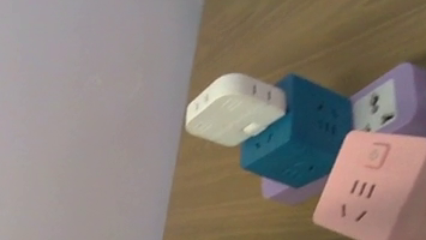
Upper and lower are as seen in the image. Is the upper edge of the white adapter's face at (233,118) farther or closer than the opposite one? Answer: Closer
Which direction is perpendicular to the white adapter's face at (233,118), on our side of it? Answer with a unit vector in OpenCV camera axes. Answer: [-0.03, 0.86, -0.51]
